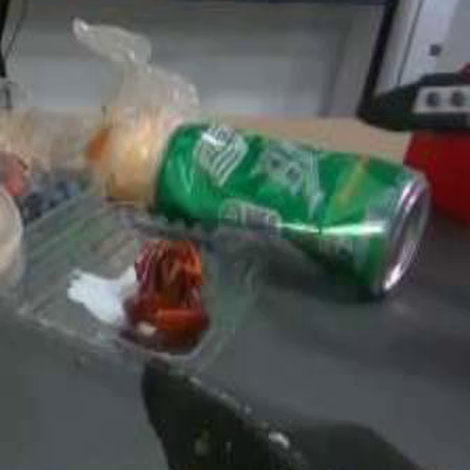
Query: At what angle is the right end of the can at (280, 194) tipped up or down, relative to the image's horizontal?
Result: 16° down.
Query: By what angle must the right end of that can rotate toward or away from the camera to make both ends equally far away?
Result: Turn it 29° away from the camera.
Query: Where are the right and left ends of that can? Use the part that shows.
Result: (422, 234) and (161, 161)
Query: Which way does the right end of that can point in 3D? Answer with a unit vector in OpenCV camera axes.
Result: [0.82, 0.28, -0.50]
